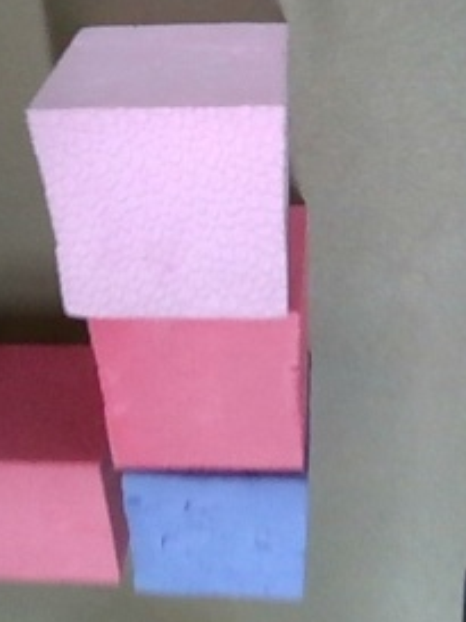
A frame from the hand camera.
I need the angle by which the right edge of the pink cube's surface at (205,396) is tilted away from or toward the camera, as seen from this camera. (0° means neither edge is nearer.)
Toward by 7°.

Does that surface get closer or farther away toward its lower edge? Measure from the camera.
Farther away.

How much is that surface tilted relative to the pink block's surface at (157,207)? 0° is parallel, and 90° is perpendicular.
2°.

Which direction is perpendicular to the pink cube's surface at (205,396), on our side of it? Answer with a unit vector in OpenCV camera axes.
[-0.07, 0.60, -0.79]

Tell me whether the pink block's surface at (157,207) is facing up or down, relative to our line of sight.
Down.

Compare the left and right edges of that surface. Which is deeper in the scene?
Left.

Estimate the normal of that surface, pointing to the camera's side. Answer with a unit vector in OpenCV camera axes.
[-0.08, 0.57, -0.82]

